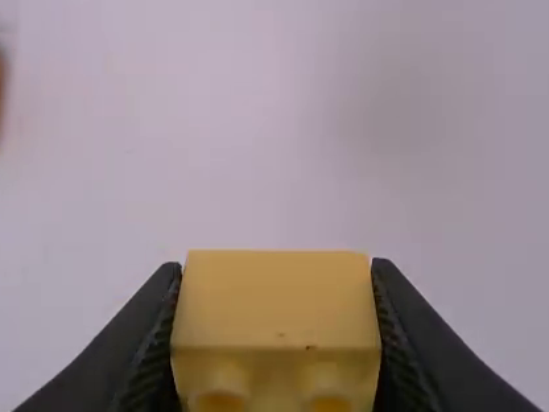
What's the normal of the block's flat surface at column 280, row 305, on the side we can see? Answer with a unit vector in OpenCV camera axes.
(0.01, -0.73, -0.68)

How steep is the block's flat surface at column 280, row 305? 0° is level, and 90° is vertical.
72 deg

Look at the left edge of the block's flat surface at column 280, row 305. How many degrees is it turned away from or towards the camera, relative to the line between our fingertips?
towards by 1 deg

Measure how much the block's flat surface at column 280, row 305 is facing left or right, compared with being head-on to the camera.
right by 1 deg

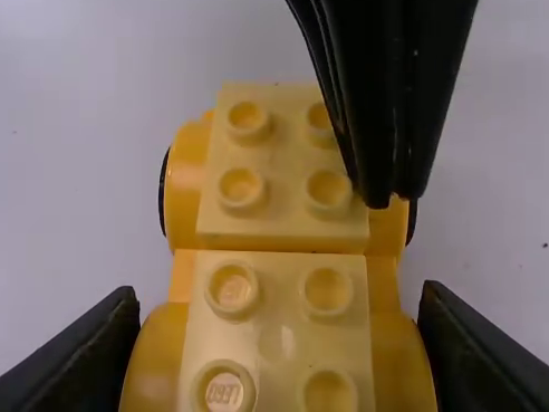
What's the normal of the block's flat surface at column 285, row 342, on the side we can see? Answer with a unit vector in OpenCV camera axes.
(-0.02, -0.41, -0.91)

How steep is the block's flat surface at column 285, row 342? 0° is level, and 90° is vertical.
2 deg

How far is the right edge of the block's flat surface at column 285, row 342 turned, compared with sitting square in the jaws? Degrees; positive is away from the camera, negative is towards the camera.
0

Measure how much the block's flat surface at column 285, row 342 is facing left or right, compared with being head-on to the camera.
0 deg

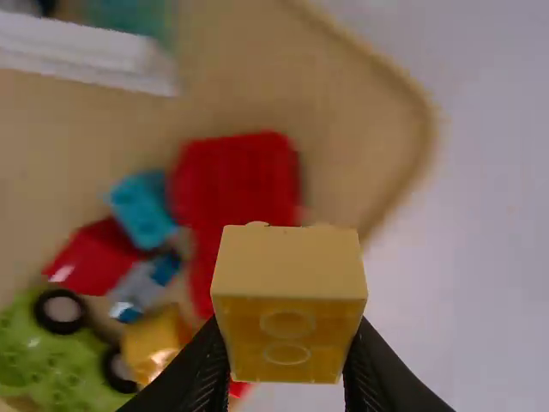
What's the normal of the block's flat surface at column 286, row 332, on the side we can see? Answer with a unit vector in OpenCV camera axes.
(-0.05, 0.65, -0.76)

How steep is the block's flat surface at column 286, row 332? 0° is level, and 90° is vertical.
28 deg

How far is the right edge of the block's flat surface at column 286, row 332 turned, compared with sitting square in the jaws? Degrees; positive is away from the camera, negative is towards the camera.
-2

